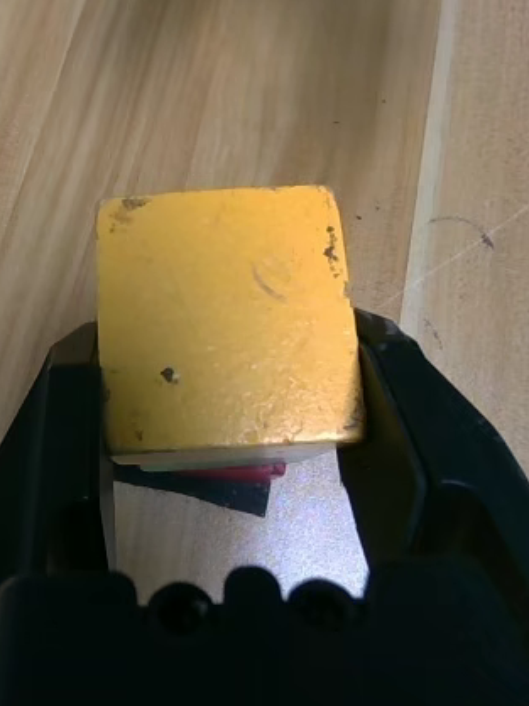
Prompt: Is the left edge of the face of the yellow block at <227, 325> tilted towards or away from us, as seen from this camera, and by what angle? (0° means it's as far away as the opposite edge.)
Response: Towards us by 4°.

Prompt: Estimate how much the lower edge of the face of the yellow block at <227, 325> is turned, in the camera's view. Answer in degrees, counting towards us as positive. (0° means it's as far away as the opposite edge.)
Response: 16

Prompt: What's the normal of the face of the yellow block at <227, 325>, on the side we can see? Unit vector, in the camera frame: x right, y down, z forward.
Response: [0.11, -0.23, -0.97]

